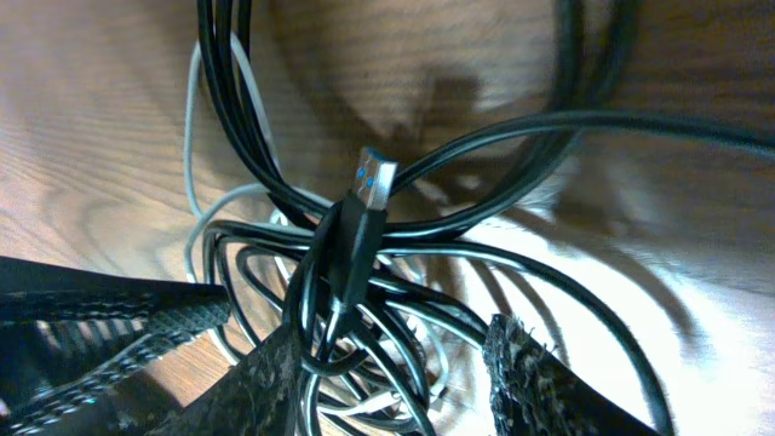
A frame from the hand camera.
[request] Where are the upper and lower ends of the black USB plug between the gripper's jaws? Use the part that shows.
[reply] (380,151) and (340,312)
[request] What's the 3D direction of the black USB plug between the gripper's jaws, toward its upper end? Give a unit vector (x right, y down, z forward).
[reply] (0.24, -0.91, -0.35)
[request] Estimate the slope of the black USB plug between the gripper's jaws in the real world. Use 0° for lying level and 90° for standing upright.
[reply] 11°
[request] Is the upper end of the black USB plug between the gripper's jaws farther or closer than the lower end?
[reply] closer
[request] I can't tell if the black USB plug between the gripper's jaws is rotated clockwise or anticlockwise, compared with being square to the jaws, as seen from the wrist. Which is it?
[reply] clockwise
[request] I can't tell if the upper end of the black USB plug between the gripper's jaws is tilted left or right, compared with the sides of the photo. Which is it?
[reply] right
